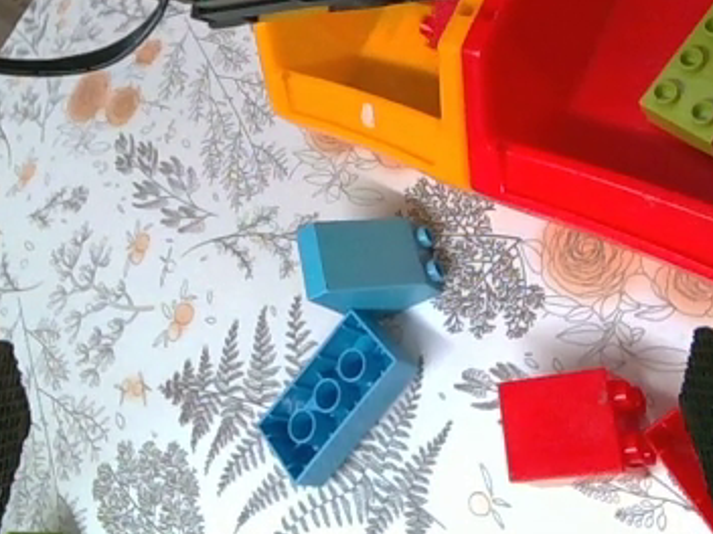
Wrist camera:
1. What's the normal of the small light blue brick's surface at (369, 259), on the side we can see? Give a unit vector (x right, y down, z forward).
x=0.29, y=-0.45, z=-0.85
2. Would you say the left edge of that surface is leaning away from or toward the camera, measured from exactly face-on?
Toward.
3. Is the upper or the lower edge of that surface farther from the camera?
Upper.
